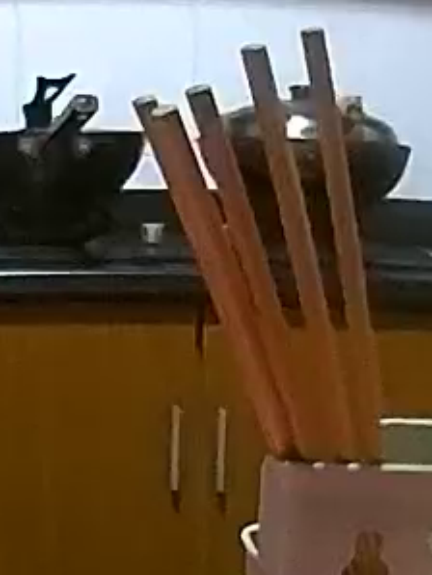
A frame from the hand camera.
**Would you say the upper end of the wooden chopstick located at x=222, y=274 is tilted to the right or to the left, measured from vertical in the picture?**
Left

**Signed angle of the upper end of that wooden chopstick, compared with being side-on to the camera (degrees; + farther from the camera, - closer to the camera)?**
-22

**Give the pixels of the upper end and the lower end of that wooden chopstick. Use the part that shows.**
x=151, y=95 and x=288, y=455

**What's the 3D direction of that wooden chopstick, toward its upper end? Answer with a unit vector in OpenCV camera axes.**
x=-0.32, y=-0.87, z=-0.38

